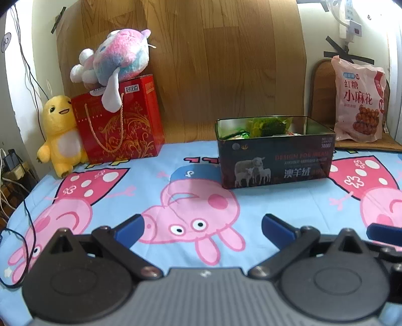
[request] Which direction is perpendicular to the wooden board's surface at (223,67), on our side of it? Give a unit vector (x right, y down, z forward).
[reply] x=-0.10, y=0.54, z=-0.84
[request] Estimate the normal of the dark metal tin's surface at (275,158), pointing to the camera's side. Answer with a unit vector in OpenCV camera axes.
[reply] x=-0.03, y=0.46, z=-0.89
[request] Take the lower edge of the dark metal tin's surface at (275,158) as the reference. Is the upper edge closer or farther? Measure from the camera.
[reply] Closer
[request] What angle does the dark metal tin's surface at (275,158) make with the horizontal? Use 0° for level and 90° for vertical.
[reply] 88 degrees
